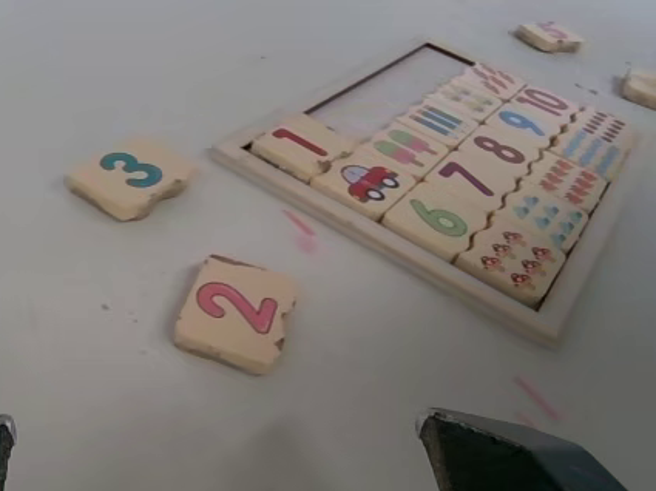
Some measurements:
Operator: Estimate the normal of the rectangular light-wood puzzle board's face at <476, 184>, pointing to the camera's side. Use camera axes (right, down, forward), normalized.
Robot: [0.33, -0.76, -0.55]
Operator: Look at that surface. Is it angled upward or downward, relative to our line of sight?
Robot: up
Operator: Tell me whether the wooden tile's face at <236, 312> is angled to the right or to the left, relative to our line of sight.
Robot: right
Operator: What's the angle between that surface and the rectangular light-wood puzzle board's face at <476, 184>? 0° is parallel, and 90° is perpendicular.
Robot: 1 degree
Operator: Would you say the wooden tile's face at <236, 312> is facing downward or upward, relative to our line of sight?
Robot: up
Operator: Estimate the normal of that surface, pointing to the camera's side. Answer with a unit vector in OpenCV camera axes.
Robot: [0.36, -0.76, -0.55]
